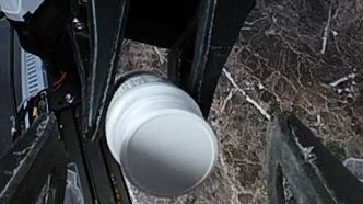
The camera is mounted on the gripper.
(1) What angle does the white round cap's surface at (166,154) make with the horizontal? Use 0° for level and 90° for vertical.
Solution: 50°
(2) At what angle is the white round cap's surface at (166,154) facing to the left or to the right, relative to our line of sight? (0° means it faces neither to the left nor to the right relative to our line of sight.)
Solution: 7° right
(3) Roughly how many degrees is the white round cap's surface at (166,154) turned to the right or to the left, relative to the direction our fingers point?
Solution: 8° right
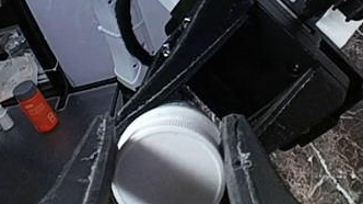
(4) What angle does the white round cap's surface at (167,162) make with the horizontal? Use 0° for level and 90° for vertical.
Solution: 59°
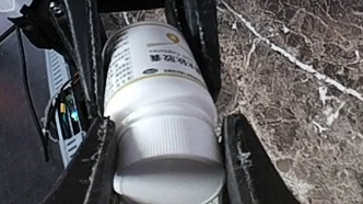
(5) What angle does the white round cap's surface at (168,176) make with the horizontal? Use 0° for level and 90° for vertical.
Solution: 61°
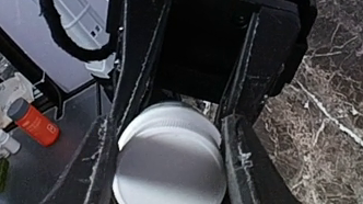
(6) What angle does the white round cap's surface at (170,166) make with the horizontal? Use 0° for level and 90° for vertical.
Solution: 54°
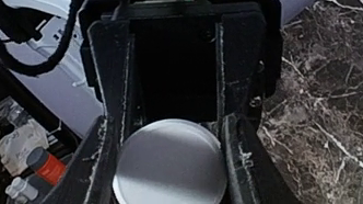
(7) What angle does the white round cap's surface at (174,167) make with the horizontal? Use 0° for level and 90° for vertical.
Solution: 49°
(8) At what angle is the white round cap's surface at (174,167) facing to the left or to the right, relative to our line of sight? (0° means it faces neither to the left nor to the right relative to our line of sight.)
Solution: 2° left
